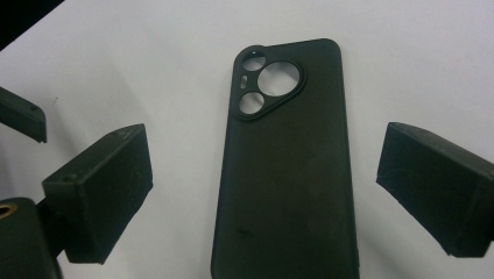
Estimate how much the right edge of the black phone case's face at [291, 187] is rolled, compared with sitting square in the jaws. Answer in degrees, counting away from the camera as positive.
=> -17
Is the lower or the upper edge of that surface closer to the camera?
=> lower
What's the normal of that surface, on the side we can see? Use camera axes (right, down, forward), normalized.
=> x=-0.28, y=-0.39, z=-0.88
